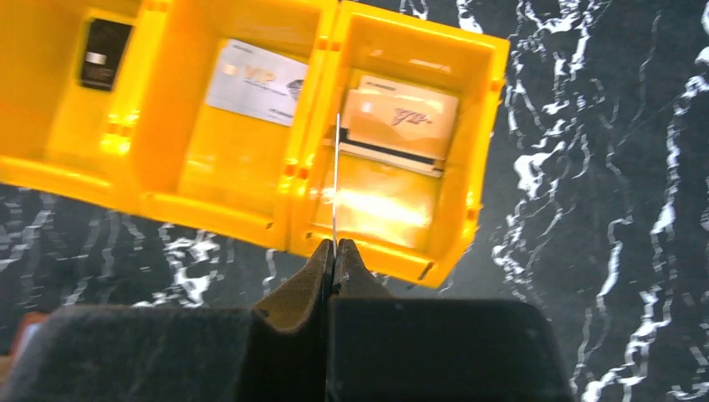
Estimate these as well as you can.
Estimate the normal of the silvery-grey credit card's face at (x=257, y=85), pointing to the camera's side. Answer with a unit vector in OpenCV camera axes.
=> (0.01, -0.06, -1.00)
